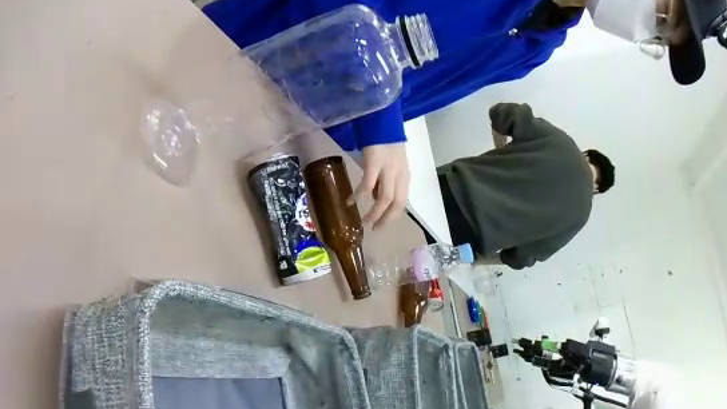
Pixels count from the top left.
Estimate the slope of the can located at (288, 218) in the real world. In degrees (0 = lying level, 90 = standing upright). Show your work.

Ends: upper (270, 156); lower (307, 280)
Axis, lower to upper (right, down, forward): x=-0.28, y=-0.96, z=0.02
Up: x=0.91, y=-0.27, z=-0.30
Result: 0°.

